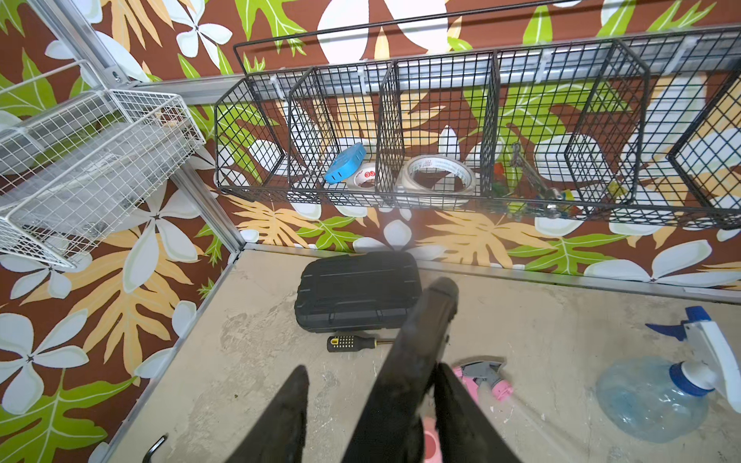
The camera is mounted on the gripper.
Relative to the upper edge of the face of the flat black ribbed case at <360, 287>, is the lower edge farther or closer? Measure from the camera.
Closer

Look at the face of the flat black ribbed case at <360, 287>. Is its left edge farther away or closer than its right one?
Farther away

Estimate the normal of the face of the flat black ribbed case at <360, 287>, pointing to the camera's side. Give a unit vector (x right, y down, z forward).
(-0.14, -0.67, -0.73)

